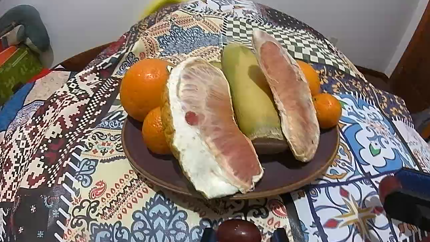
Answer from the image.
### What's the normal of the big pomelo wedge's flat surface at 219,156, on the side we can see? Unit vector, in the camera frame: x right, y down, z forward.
[0.47, -0.54, -0.70]

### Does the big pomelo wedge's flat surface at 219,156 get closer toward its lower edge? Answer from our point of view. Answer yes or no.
yes

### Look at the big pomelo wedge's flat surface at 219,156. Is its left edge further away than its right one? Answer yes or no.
no

